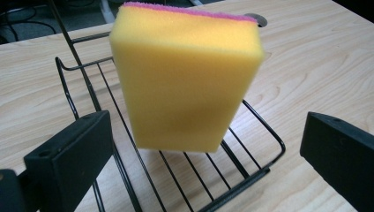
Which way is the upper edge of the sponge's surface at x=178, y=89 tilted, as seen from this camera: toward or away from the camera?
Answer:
toward the camera
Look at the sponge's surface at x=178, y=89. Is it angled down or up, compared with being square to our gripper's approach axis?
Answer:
down
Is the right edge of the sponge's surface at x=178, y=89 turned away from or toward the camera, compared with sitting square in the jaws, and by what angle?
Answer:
0 degrees
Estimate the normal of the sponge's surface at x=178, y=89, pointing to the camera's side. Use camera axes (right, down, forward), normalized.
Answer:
[0.00, 0.79, -0.62]
